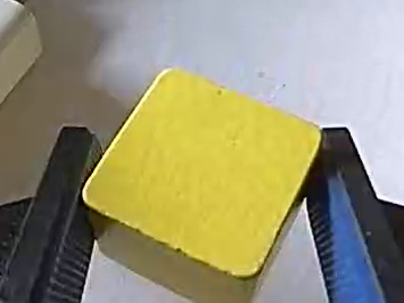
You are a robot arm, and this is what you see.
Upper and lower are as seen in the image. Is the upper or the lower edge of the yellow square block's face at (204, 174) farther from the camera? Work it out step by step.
Normal (right, down, forward): x=-0.01, y=-0.44, z=-0.90
Result: Upper
